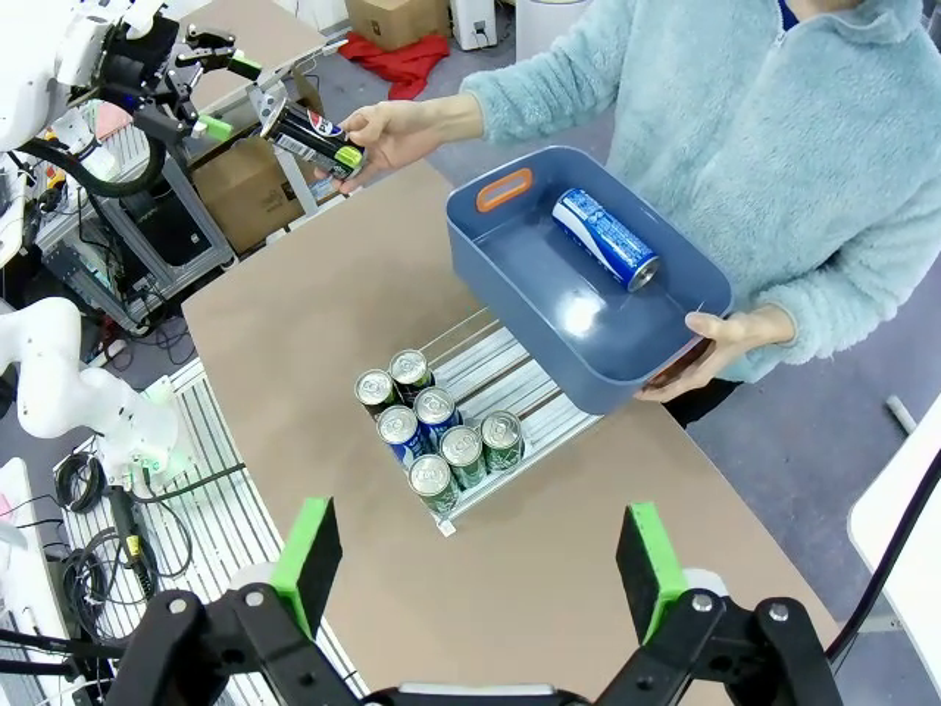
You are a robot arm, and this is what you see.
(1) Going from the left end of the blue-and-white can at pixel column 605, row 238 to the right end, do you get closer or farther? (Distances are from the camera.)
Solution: Closer.
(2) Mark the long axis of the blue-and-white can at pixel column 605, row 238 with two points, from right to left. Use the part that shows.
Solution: column 650, row 278 and column 558, row 200
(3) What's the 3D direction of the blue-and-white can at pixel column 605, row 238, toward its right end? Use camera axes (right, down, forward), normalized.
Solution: (0.61, 0.68, -0.40)
